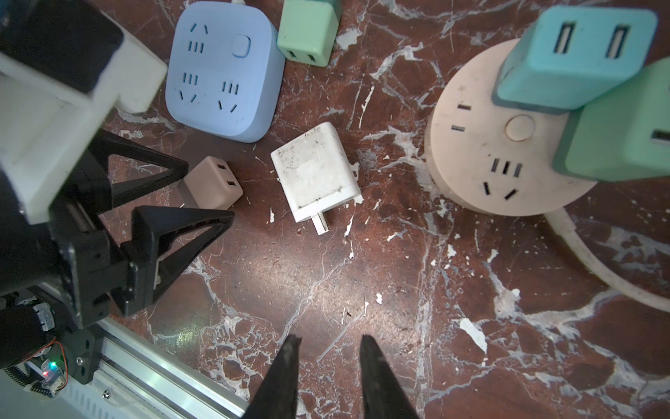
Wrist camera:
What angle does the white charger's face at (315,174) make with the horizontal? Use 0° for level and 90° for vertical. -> 0°
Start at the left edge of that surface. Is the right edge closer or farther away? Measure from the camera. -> Closer
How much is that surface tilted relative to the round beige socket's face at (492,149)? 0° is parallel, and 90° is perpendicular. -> 0°
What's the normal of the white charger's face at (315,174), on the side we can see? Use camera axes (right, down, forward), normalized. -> (-0.23, 0.04, -0.97)
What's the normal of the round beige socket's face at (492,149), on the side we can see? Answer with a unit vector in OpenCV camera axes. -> (-0.24, 0.04, -0.97)
